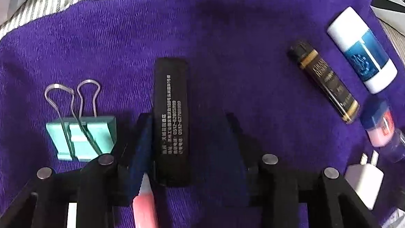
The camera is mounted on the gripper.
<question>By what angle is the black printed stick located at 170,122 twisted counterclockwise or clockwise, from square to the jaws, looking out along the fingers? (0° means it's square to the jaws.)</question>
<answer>0°</answer>
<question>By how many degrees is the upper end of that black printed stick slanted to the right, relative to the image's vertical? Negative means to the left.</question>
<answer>1</answer>
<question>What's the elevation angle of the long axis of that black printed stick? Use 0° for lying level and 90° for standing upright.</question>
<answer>1°</answer>
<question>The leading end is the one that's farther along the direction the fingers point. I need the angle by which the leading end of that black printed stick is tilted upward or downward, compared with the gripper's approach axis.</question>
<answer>50° upward</answer>
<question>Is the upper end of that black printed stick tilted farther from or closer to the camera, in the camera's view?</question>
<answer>farther from the camera</answer>
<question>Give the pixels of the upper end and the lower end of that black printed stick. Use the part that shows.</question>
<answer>172,57 and 170,187</answer>
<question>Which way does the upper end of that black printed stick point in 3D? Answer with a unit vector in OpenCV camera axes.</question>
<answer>x=-0.02, y=-0.98, z=0.20</answer>
